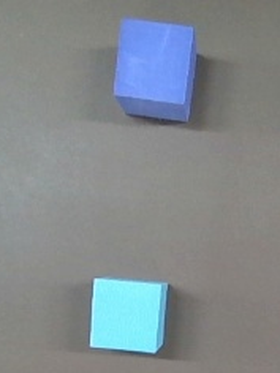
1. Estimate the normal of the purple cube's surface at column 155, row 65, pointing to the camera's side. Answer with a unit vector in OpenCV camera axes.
x=-0.07, y=-0.06, z=-1.00
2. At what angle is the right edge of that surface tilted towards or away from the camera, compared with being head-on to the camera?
3° towards the camera
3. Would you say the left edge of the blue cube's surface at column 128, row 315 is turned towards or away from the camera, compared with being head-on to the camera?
away from the camera
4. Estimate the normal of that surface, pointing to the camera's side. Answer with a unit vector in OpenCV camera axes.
x=-0.14, y=-0.14, z=-0.98
